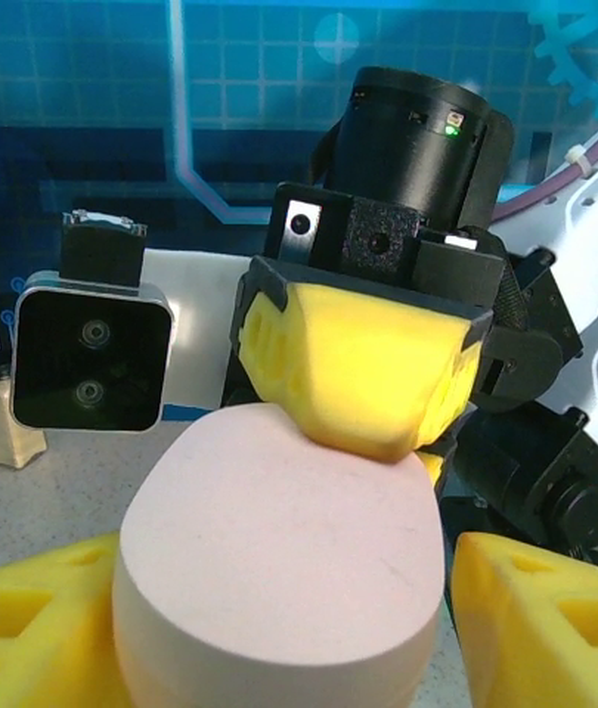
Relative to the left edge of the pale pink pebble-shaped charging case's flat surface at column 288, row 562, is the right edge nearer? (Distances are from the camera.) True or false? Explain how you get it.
Normal (right, down, forward): (0.17, -0.88, -0.45)
Result: false
